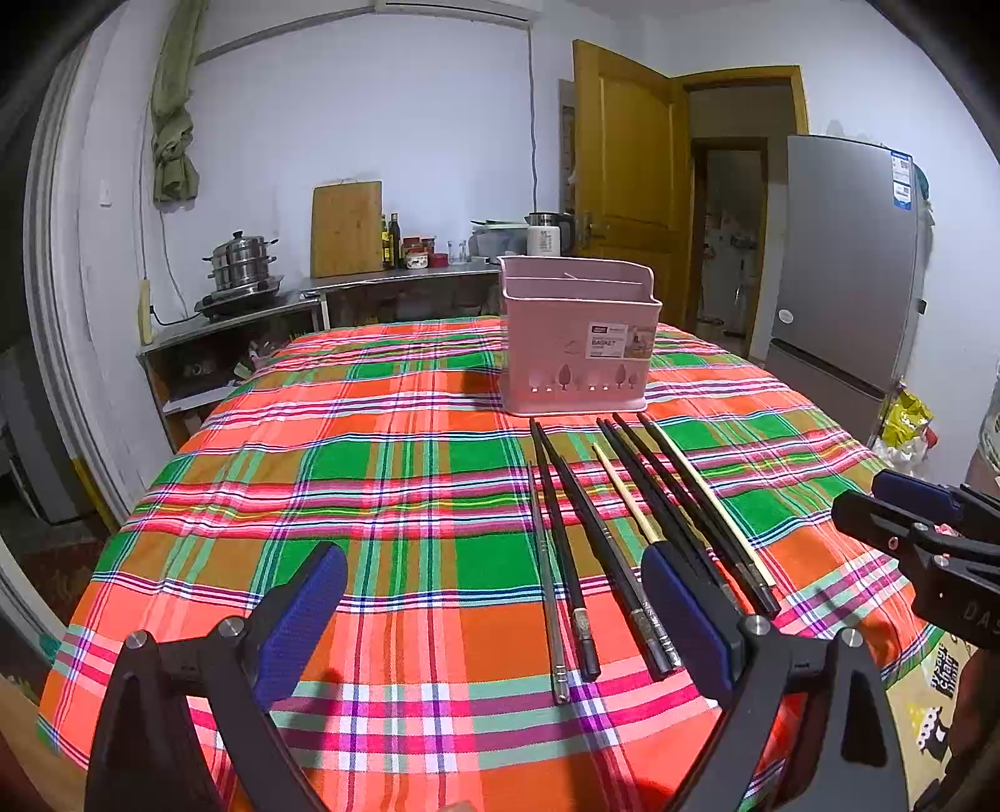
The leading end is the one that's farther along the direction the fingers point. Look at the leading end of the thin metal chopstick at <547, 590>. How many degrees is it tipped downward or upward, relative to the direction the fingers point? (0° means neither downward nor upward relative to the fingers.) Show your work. Ends: upper <530, 475>; lower <563, 703>
Axis, lower to upper (right, down, forward): [-0.03, -0.43, 0.90]
Fingers: [-0.02, -0.19, 0.98]
Result: 15 degrees upward
